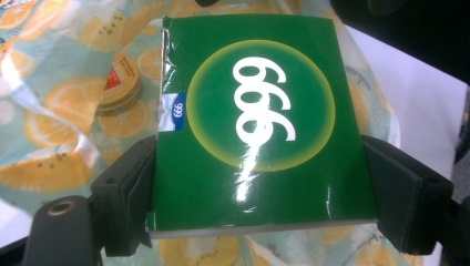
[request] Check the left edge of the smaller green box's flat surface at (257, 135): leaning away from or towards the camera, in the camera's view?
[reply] Towards
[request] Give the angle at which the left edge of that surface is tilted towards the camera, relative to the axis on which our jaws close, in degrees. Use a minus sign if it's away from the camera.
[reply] 6
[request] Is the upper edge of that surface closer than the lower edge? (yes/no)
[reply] No
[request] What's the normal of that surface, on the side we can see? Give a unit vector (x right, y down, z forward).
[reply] [0.11, -0.30, -0.95]
